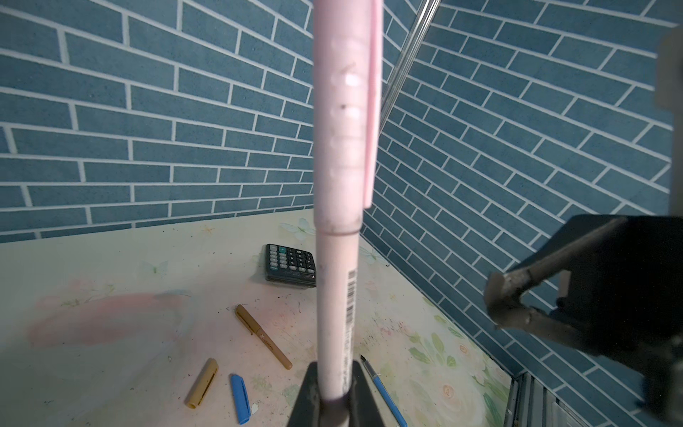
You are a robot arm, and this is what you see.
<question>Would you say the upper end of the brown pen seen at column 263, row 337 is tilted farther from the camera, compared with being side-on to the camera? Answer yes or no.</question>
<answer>Yes</answer>
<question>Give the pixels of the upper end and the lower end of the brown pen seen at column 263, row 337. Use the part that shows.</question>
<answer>column 235, row 307 and column 291, row 367</answer>
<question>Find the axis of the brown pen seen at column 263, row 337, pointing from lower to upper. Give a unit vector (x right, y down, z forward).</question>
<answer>(-0.78, -0.56, 0.29)</answer>
